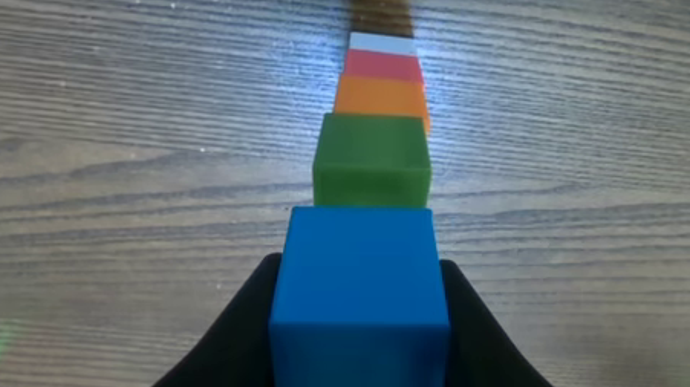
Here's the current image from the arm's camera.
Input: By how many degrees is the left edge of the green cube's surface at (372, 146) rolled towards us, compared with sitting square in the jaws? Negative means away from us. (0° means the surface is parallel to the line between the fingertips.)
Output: 1
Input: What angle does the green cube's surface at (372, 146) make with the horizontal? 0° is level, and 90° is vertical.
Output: 80 degrees
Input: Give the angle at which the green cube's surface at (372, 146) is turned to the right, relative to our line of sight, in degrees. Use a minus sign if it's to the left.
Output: 5
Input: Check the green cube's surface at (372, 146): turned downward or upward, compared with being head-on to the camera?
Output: Up
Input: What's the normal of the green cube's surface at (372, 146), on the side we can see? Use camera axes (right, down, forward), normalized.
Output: x=0.02, y=-0.71, z=-0.70
